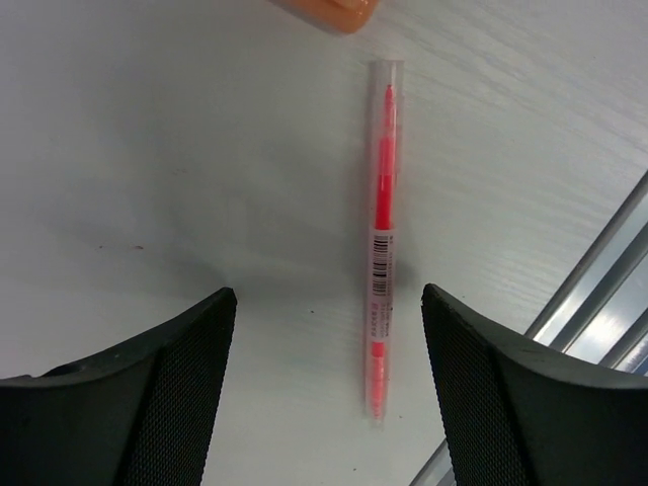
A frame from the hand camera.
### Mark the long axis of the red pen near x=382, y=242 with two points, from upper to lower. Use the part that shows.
x=389, y=61 and x=374, y=421

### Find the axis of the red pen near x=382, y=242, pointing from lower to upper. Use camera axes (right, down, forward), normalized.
[-0.03, -0.90, -0.43]

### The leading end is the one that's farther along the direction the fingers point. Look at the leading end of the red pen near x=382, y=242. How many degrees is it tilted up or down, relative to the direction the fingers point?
65 deg up

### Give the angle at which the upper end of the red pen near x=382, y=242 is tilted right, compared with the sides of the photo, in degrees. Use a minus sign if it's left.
2

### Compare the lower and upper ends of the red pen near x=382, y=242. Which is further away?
the lower end

